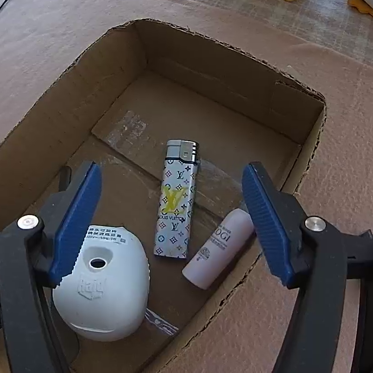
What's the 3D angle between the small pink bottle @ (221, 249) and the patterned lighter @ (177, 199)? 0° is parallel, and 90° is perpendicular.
29°.
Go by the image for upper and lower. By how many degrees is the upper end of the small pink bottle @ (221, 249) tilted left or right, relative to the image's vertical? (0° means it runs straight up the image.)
Right by 38°.
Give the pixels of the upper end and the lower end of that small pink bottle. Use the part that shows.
(247, 212) and (192, 284)
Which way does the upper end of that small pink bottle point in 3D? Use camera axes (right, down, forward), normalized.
x=0.60, y=-0.79, z=0.10
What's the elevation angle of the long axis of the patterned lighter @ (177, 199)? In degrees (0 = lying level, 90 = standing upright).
6°.
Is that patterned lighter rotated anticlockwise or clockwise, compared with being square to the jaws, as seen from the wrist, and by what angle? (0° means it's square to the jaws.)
Clockwise by 12°.
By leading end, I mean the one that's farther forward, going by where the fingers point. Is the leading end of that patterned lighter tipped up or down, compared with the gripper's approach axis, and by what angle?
Up by 48°.
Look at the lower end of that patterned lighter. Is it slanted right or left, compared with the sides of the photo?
Left.
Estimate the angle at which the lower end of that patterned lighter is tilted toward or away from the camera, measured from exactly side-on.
Toward by 6°.
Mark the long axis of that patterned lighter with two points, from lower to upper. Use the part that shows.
(167, 258) and (186, 140)
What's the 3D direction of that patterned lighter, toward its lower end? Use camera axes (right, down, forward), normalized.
x=-0.14, y=0.98, z=-0.15
